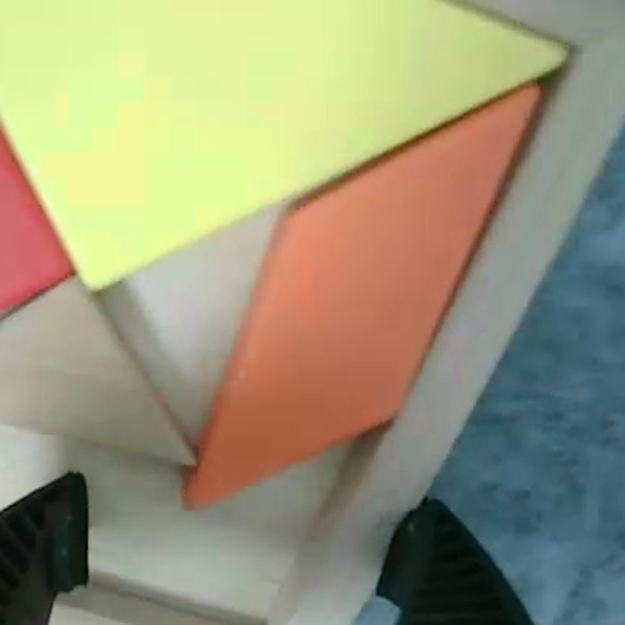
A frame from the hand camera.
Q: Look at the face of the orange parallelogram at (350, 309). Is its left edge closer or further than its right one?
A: Closer
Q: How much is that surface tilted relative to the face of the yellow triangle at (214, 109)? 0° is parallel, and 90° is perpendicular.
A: 1 degree
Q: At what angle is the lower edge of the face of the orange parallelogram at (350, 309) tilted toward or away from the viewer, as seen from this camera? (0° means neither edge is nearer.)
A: 14 degrees away
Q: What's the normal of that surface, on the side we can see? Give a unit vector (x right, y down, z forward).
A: x=0.21, y=0.24, z=-0.95
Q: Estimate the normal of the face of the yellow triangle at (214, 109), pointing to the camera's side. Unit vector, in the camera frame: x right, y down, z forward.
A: x=0.24, y=0.24, z=-0.94
